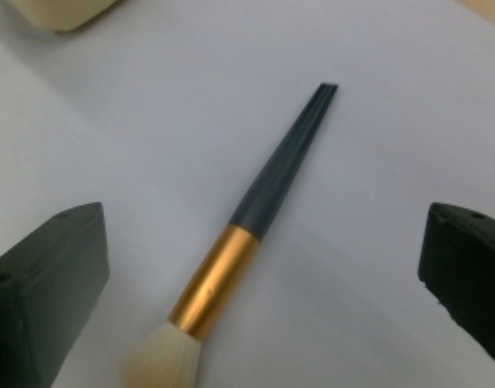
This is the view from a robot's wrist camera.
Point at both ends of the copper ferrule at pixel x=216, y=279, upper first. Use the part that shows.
x=246, y=230 and x=184, y=331
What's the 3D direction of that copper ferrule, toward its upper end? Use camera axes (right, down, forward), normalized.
(0.50, -0.79, 0.37)
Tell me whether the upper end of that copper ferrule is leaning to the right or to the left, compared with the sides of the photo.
Right.
